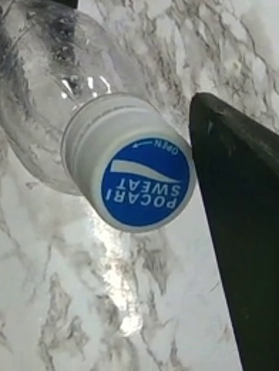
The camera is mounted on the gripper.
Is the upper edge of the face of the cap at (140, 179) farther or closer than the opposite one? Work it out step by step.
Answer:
Normal (right, down, forward): x=0.30, y=0.47, z=-0.83
Result: Closer.
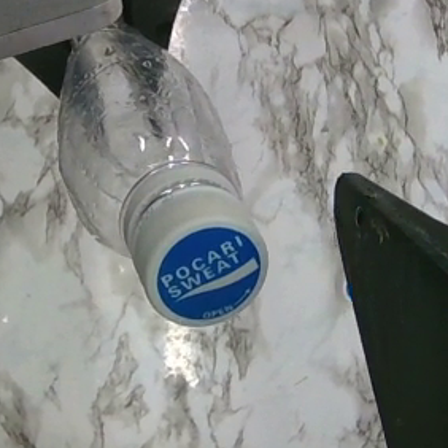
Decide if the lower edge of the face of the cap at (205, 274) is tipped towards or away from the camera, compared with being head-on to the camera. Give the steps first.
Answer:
Normal (right, down, forward): x=0.29, y=0.49, z=-0.82
Result: Away from the camera.
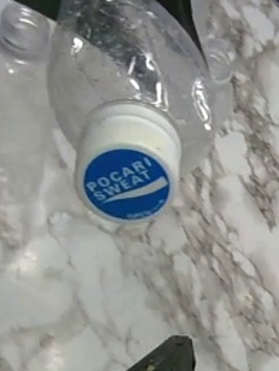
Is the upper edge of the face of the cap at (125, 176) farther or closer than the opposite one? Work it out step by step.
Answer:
Normal (right, down, forward): x=-0.02, y=0.53, z=-0.85
Result: Closer.
